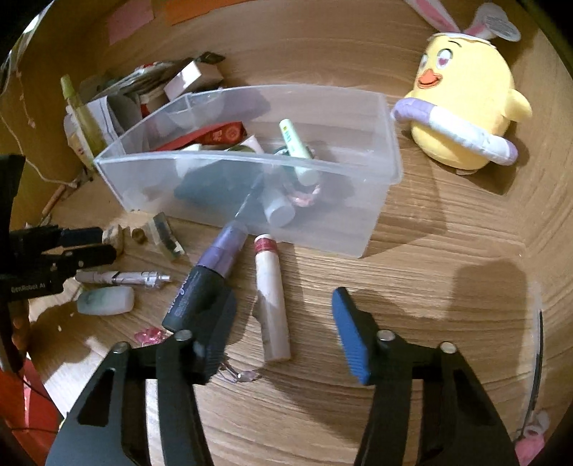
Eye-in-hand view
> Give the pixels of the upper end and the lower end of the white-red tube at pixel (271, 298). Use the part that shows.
(264, 234) and (278, 361)
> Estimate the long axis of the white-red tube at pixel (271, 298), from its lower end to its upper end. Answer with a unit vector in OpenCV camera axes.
(-0.14, -0.79, 0.60)
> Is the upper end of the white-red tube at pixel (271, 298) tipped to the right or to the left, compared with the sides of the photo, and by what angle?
Left by 7°
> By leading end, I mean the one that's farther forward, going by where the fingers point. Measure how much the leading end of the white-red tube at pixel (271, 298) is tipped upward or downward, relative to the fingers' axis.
Up by 39°
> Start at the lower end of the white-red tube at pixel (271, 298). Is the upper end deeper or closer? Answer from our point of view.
Deeper
